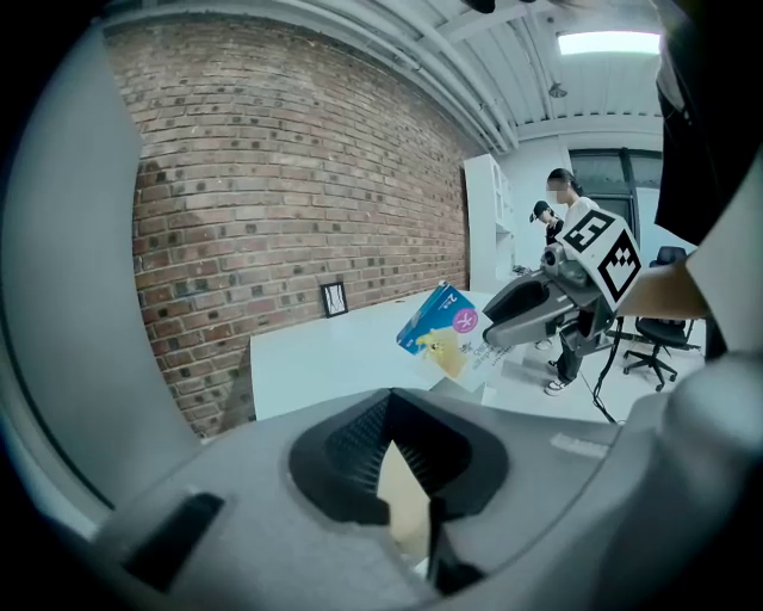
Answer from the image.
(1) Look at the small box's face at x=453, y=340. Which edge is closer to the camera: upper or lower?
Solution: The upper edge.
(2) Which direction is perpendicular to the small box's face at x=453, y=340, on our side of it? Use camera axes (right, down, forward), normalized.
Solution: [-0.02, 0.28, -0.96]
